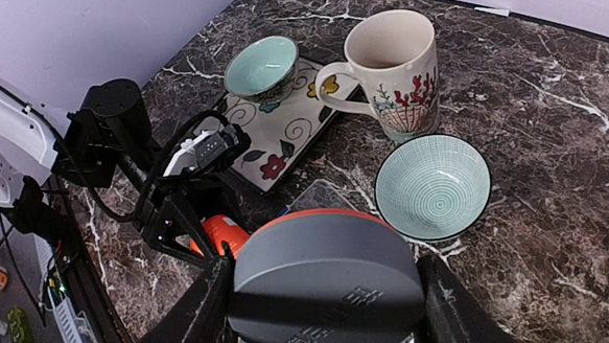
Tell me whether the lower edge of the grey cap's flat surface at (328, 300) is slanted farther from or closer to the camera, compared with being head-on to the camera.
farther from the camera
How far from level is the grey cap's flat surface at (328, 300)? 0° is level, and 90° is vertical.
62°
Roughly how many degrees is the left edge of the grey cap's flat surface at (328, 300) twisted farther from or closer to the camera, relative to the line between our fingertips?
closer to the camera by 2°
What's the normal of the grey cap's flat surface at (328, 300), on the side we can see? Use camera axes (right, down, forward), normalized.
(-0.03, 0.48, -0.88)
